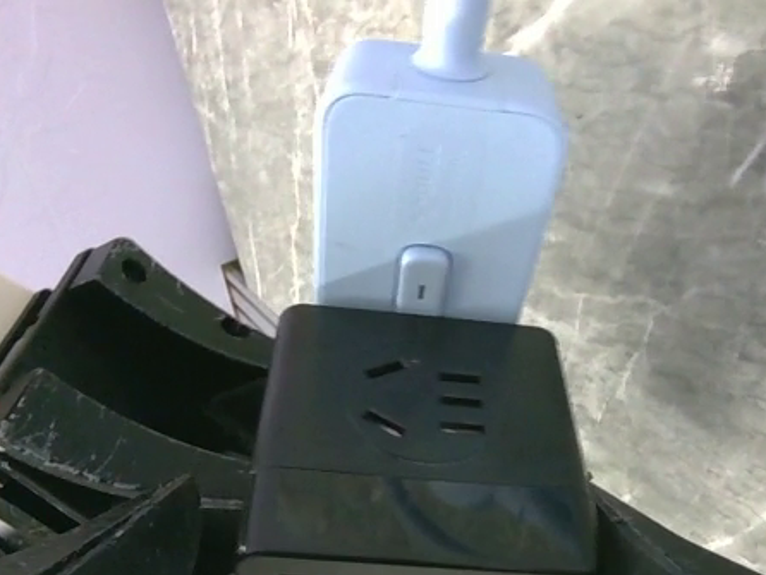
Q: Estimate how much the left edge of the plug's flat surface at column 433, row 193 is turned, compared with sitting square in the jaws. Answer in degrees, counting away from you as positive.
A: 1
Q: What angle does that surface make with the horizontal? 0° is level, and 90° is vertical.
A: 54°
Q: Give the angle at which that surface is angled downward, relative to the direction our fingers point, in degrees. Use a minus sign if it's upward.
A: -7
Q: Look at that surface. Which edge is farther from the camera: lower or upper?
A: lower
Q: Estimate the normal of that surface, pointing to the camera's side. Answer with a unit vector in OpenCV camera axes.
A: [-0.05, 0.55, -0.83]
